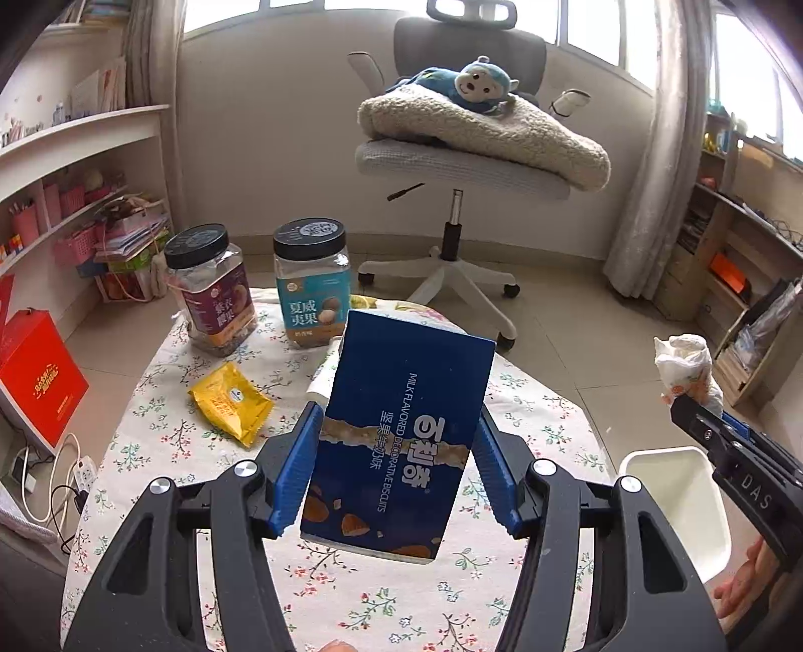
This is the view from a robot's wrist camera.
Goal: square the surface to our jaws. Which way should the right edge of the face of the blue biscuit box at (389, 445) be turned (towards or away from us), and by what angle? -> turn it towards us by 1°
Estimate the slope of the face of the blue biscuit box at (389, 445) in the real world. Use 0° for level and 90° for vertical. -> 43°
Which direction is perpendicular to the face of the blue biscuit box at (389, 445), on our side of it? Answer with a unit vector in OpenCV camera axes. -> (0.05, -0.15, -0.99)
